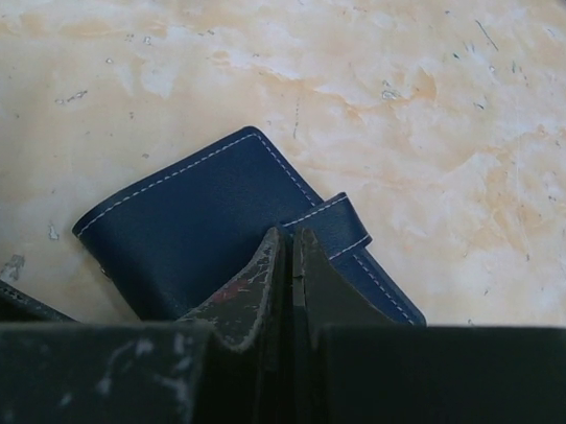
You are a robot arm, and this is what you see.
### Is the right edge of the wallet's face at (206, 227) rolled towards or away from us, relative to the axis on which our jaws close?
Away

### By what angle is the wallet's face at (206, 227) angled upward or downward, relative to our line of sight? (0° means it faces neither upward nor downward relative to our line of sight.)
11° up

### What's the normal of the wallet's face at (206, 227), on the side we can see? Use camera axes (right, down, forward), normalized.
[0.27, -0.23, -0.94]

